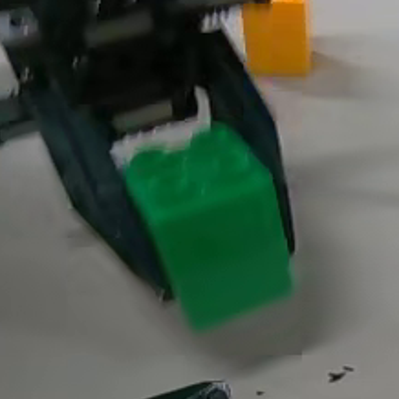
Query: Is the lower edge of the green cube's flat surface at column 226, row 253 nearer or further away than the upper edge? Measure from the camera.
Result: Further away.
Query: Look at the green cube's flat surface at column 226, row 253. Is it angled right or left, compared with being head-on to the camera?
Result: Right.
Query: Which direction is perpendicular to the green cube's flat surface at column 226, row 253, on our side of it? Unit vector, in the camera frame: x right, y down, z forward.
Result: x=0.23, y=0.46, z=-0.86
